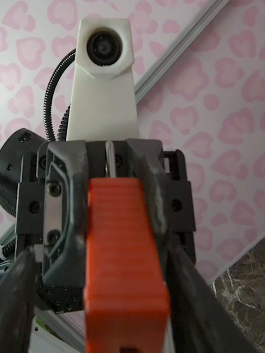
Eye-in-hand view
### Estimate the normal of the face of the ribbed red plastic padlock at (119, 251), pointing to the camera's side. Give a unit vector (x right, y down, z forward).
(0.08, -0.78, -0.62)

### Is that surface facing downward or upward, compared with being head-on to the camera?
up

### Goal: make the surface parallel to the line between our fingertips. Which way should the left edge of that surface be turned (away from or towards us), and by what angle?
turn it away from us by 1°

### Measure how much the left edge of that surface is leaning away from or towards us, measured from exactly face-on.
towards by 4°

